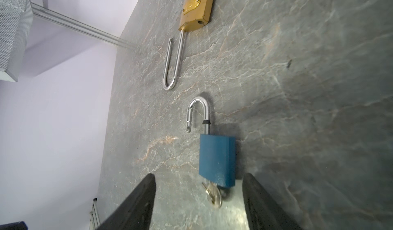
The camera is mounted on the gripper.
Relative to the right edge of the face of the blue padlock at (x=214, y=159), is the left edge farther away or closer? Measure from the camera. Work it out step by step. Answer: Normal (right, down, forward): [-0.77, -0.10, -0.63]
Result: Farther away
